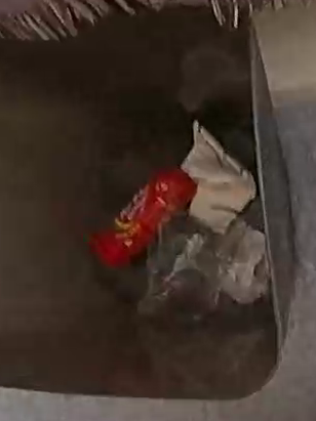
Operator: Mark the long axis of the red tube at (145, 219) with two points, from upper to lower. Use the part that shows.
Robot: (185, 172) and (104, 264)
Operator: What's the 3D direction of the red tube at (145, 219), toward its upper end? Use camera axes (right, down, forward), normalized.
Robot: x=0.63, y=-0.74, z=-0.24
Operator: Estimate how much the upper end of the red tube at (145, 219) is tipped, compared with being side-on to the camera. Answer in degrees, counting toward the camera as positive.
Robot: 15
